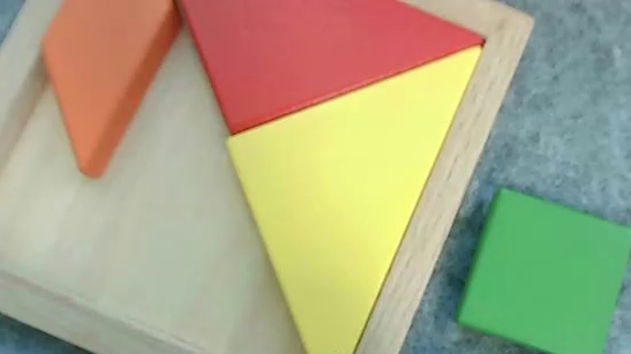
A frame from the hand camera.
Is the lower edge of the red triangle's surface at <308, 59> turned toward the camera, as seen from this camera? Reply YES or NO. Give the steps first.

Normal (right, down, forward): (-0.07, -0.30, -0.95)
Result: YES

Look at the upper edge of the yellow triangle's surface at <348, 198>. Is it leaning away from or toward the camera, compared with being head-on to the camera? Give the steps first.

Normal (right, down, forward): (-0.07, -0.28, -0.96)
Result: Away from the camera.

